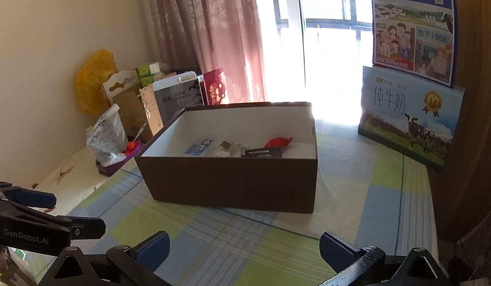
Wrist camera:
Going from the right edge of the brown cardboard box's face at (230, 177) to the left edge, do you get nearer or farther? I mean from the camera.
Farther
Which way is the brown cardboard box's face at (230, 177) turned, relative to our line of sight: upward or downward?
Down
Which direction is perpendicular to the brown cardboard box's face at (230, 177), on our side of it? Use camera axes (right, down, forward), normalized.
x=-0.22, y=0.52, z=-0.83
